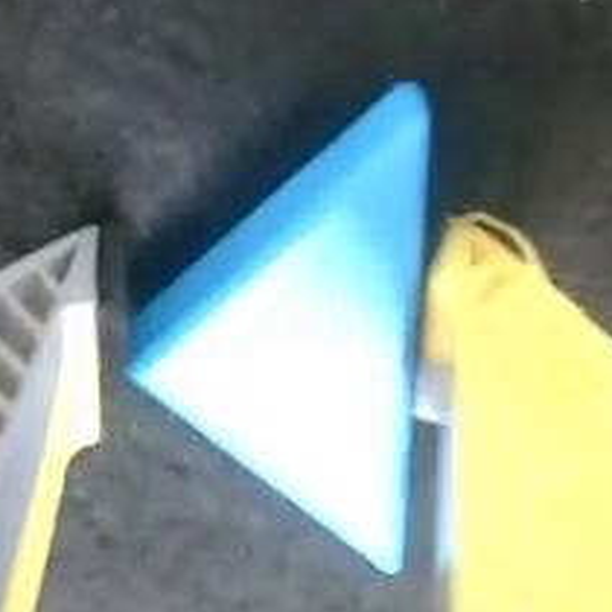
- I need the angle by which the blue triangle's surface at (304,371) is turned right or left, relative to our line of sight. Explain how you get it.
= Normal (right, down, forward): [0.11, 0.57, -0.81]
Result: Right by 8 deg
